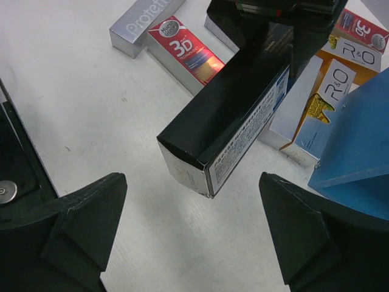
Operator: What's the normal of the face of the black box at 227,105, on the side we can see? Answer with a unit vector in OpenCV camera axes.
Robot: (-0.09, -0.52, -0.85)
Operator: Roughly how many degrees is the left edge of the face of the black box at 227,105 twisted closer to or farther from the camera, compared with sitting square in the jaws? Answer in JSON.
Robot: {"direction": "farther", "degrees": 6}
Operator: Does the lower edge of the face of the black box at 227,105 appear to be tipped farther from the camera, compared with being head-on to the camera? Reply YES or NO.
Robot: NO
